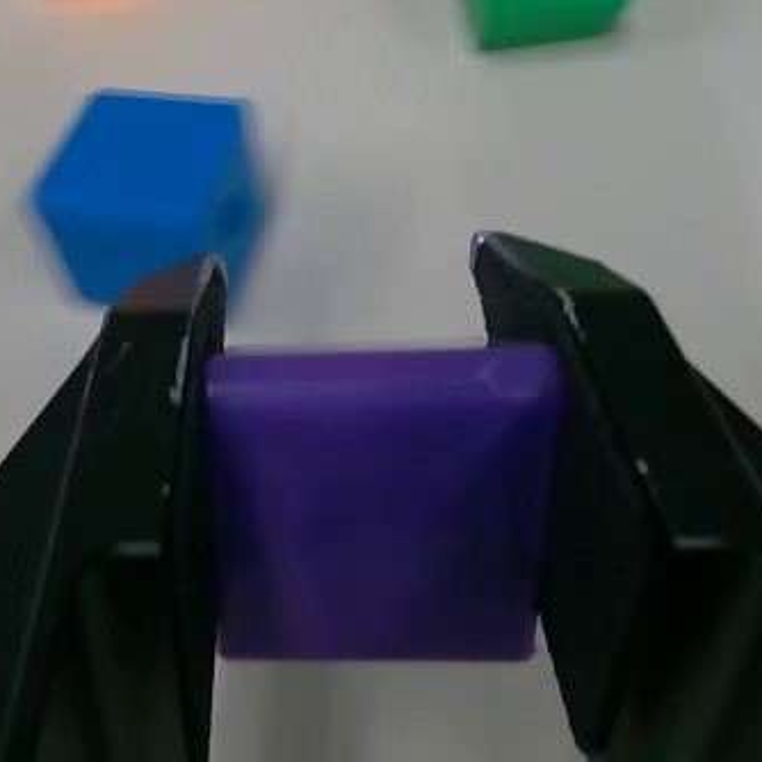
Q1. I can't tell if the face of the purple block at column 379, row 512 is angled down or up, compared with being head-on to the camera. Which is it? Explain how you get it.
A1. Normal (right, down, forward): (0.08, 0.52, -0.85)
Result: down

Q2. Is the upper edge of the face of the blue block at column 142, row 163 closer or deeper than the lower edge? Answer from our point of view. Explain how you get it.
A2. Normal (right, down, forward): (0.04, -0.44, -0.90)
Result: deeper

